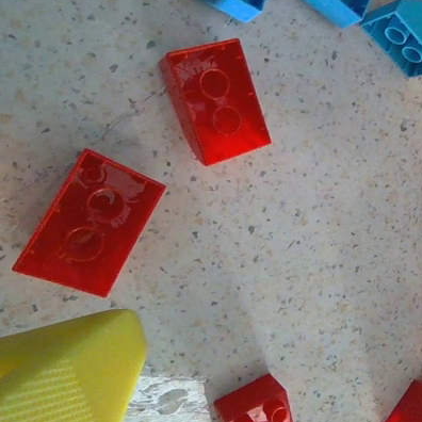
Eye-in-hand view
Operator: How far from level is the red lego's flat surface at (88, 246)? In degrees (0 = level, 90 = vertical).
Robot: 4°
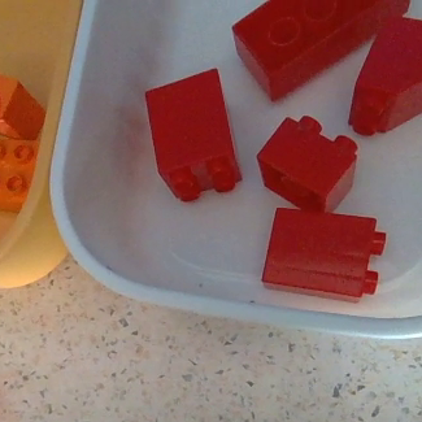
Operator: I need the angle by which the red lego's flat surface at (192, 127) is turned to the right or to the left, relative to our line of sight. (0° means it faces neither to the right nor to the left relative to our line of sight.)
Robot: 13° to the left
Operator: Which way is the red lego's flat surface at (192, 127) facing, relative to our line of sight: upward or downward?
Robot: Upward
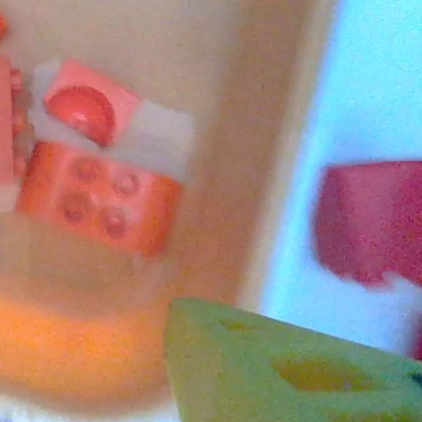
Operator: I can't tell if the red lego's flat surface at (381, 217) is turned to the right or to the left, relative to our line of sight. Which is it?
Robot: To the right
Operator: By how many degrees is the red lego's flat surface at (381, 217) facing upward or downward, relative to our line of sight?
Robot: 4° downward
